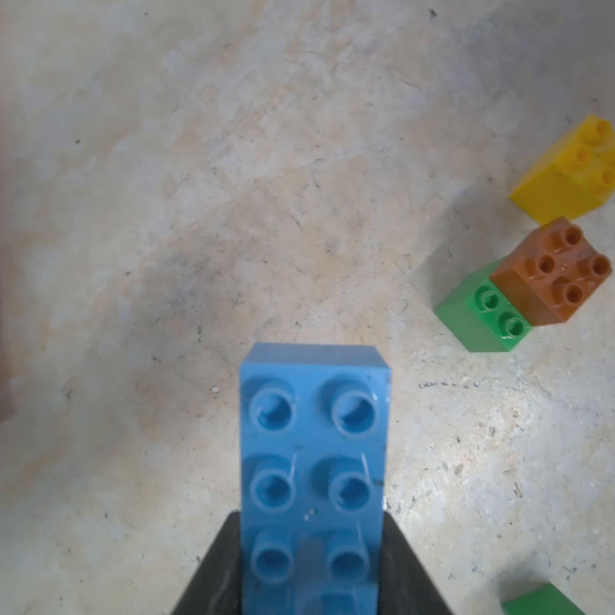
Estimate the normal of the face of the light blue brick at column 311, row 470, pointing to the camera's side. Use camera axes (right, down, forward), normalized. x=0.03, y=0.06, z=-1.00
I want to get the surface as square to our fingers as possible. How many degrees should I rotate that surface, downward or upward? Turn it 21 deg downward.
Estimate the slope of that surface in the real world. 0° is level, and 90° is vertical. 10 deg.
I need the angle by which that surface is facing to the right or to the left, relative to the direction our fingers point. 0 deg.
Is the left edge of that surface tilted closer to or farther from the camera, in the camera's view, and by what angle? 2 deg closer to the camera.
